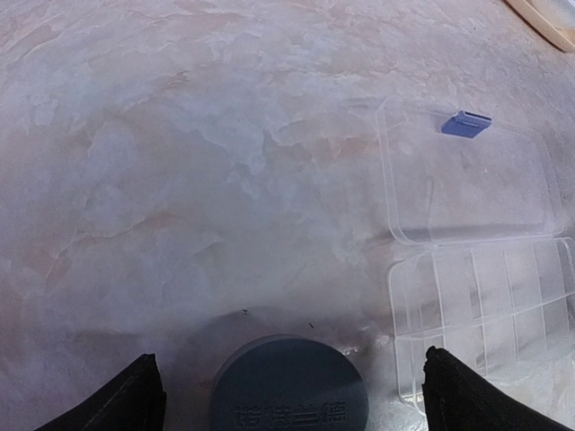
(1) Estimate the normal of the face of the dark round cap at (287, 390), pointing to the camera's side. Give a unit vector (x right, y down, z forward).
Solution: (0.17, -0.32, -0.93)
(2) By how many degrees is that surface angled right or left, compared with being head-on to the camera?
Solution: right by 10°
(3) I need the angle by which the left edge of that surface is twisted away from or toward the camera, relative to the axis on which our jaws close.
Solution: toward the camera by 10°
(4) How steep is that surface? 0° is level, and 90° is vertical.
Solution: 2°
